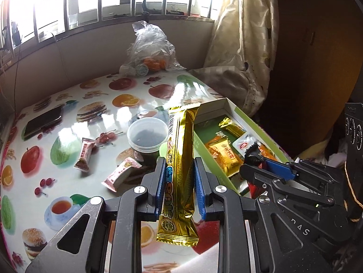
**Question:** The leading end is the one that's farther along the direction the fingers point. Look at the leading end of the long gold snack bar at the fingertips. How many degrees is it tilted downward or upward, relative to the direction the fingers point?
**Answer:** 47° upward

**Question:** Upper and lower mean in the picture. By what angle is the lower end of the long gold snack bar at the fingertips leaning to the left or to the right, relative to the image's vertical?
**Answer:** 3° to the left

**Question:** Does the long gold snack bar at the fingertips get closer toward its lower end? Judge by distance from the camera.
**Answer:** yes

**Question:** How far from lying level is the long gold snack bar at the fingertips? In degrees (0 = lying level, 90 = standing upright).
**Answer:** 18°

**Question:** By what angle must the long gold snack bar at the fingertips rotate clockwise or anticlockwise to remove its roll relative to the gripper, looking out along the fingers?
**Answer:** turn it 4° anticlockwise

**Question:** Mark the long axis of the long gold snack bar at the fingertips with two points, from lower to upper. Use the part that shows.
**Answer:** 174,245 and 182,102

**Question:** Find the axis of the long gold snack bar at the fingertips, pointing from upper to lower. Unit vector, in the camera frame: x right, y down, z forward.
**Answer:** x=-0.05, y=0.92, z=-0.39

